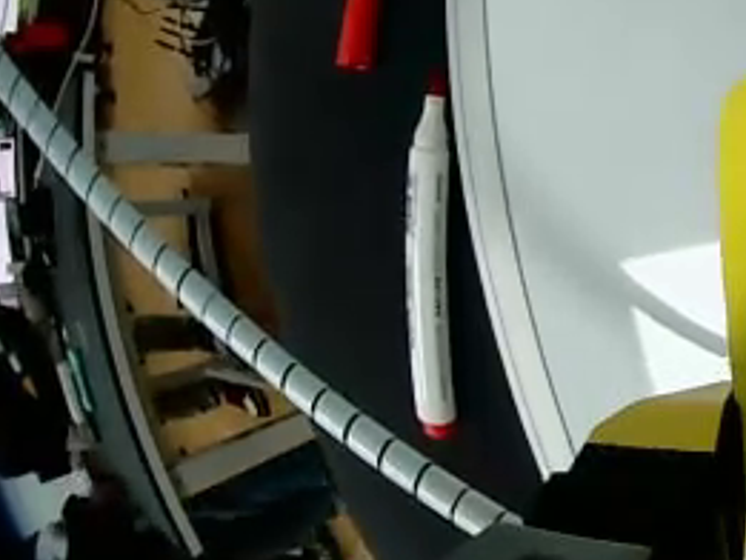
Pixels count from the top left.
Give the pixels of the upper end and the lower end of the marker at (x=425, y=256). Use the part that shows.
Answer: (x=438, y=75) and (x=439, y=438)
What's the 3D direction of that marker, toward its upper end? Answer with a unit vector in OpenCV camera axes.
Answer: x=0.01, y=-0.96, z=-0.28
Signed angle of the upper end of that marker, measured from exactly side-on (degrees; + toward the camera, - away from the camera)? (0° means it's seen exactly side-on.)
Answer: 15
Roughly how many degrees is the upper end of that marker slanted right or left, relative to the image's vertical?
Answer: 0°
